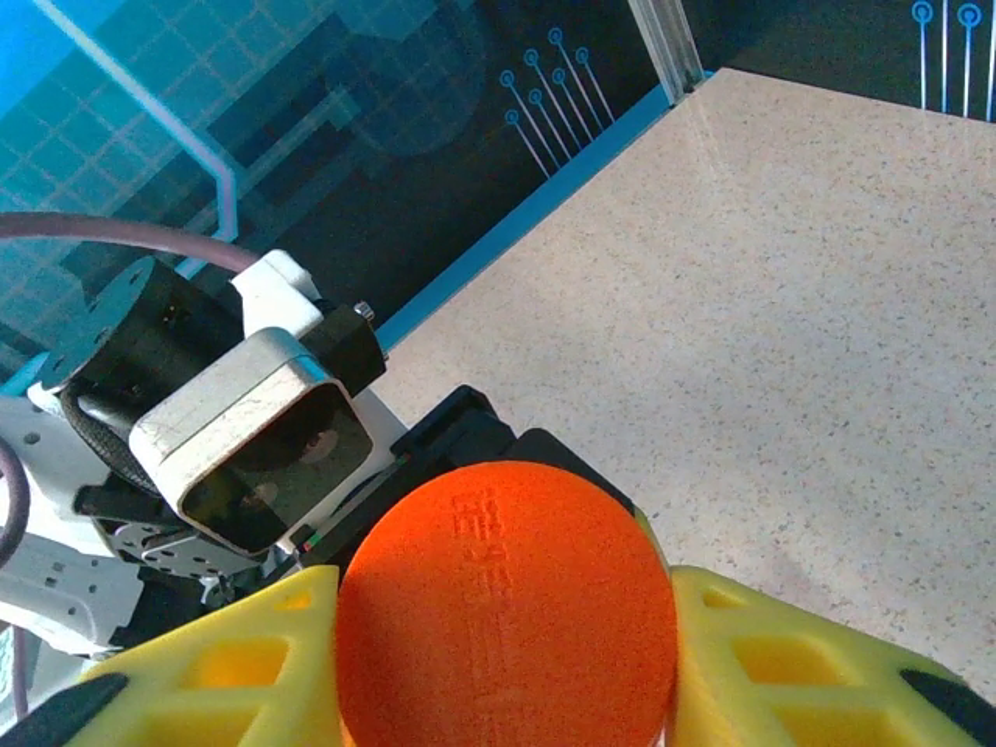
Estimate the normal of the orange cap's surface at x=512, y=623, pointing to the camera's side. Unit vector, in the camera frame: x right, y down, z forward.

(-0.06, -0.46, -0.88)

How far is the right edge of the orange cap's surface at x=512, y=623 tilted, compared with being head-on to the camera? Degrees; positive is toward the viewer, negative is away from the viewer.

2

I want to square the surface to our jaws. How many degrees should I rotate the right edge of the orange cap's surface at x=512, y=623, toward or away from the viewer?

Turn it away from the viewer by 3 degrees.

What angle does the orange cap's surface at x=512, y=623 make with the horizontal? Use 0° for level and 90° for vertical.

30 degrees.

